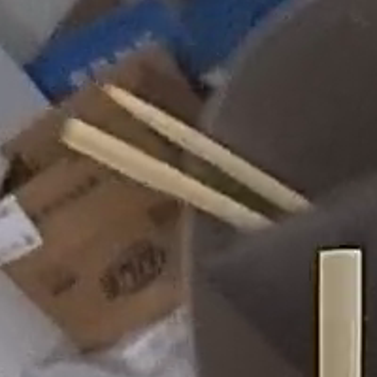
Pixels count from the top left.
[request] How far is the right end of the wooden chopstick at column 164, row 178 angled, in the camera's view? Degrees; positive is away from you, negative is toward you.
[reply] -6
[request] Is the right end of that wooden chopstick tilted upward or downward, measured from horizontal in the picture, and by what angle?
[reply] 26 deg downward
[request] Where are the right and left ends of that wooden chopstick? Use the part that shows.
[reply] column 264, row 227 and column 64, row 128
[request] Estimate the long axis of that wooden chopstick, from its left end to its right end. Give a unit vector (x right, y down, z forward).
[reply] x=0.90, y=0.44, z=-0.08
